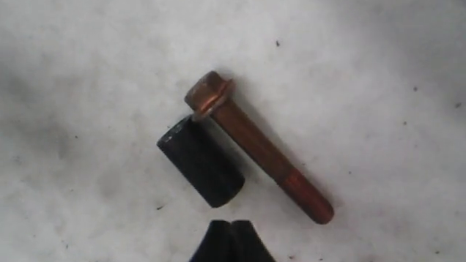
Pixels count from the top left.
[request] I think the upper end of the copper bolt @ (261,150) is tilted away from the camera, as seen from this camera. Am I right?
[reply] nope
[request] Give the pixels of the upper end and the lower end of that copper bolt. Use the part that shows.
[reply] (196,83) and (329,221)
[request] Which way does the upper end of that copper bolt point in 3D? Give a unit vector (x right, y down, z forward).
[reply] x=-0.67, y=-0.69, z=-0.28
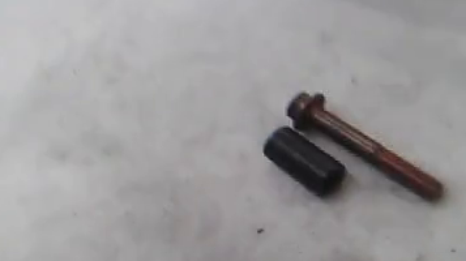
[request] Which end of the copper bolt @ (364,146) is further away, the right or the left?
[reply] left
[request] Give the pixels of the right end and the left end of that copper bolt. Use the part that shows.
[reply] (441,196) and (292,100)
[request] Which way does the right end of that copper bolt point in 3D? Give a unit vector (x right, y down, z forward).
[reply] x=0.65, y=0.52, z=-0.55
